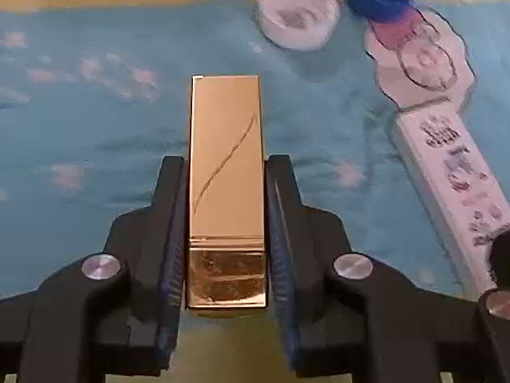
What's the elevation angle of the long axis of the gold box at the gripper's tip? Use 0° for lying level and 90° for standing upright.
5°
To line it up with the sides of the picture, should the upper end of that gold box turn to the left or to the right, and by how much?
turn it right by 1°
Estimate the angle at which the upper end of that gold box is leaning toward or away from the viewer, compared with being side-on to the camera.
away by 19°
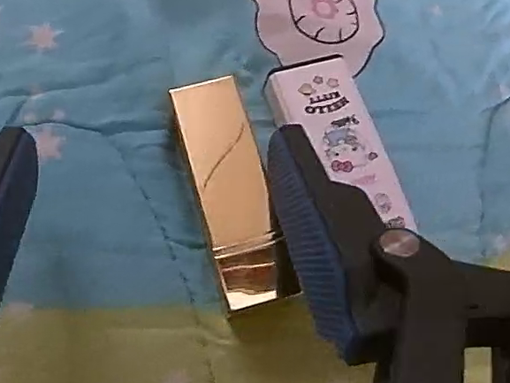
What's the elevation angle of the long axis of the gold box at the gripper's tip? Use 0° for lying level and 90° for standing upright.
1°
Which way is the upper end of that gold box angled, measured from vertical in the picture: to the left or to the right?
left
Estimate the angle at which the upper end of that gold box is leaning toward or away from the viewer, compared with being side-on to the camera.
away by 14°
